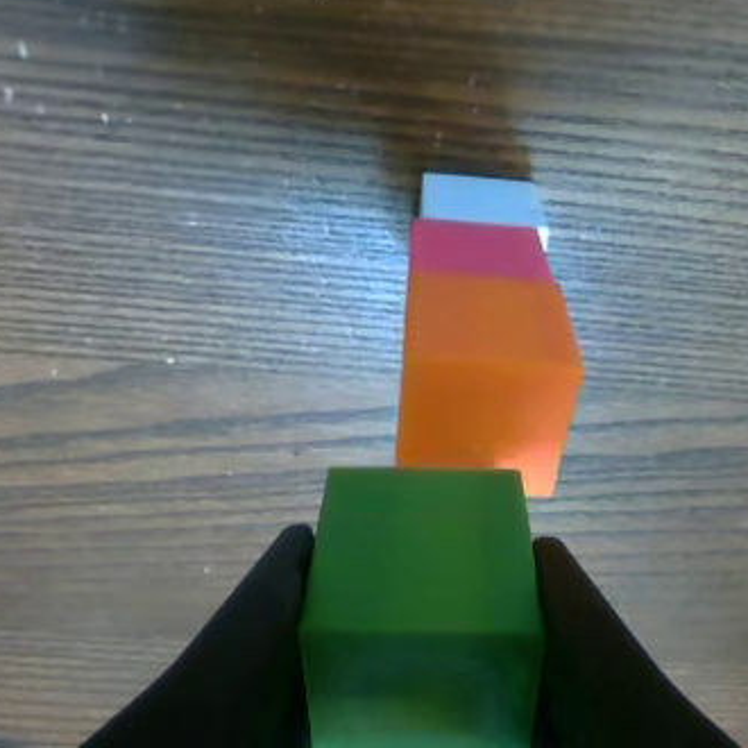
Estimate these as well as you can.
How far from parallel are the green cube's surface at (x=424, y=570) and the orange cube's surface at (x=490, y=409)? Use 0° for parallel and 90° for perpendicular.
82°

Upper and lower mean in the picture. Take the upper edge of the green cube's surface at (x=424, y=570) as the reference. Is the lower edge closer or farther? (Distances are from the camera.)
closer

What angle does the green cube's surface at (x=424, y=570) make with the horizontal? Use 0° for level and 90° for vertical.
85°

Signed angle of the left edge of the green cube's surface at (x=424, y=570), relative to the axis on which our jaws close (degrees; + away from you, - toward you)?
1

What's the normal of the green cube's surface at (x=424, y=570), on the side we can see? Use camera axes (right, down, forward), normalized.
[-0.04, -0.76, -0.64]

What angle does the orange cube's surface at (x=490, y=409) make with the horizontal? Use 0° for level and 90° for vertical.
2°

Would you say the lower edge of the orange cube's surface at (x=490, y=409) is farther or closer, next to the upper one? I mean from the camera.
farther

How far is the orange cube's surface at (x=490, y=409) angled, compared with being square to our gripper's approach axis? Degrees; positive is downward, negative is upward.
2

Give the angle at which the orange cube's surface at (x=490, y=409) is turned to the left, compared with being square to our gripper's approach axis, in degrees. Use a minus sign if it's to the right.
-2

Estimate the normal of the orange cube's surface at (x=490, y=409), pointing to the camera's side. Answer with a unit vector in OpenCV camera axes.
[-0.04, 0.54, -0.84]

